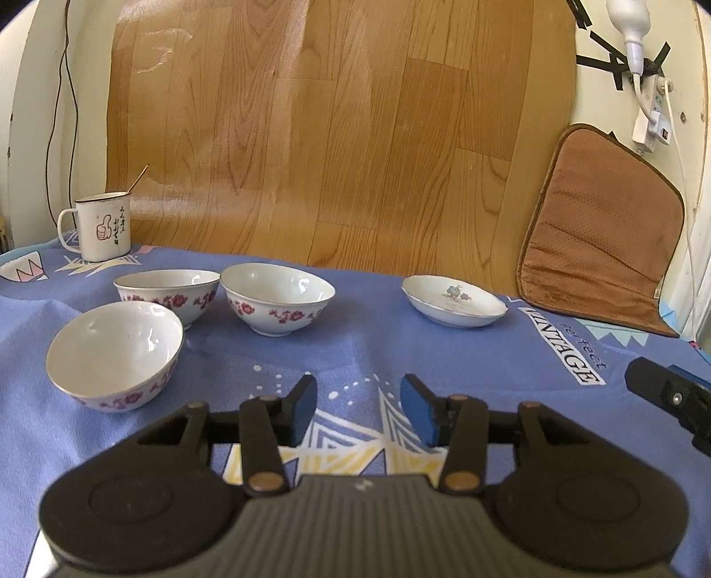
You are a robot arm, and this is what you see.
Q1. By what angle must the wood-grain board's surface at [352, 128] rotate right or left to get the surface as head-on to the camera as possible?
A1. Turn it right by 3 degrees

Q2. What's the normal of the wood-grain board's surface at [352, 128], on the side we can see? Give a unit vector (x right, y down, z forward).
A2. x=-0.05, y=0.40, z=-0.91

